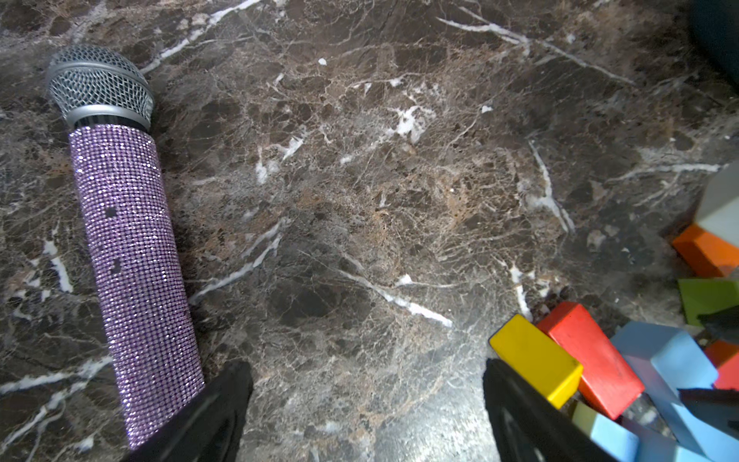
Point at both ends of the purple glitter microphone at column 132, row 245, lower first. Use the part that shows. column 168, row 429 and column 93, row 45
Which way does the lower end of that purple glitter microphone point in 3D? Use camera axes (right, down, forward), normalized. (0.31, 0.95, -0.09)
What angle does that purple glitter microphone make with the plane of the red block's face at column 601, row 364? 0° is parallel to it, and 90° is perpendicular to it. 2 deg.
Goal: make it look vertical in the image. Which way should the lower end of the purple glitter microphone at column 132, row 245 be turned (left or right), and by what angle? Turn it 11 deg left.
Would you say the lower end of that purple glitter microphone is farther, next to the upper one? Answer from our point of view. No.
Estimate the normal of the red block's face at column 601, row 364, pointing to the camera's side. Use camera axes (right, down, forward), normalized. (0.07, -0.15, -0.99)
